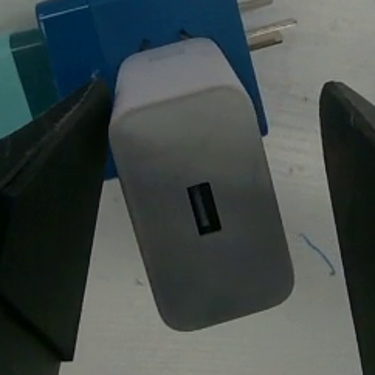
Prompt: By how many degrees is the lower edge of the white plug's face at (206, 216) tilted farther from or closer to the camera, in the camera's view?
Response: 22 degrees farther

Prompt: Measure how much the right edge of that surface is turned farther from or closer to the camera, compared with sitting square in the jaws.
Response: 4 degrees farther

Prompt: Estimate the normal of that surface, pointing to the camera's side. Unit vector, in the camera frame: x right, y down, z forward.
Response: (0.01, 0.34, -0.94)

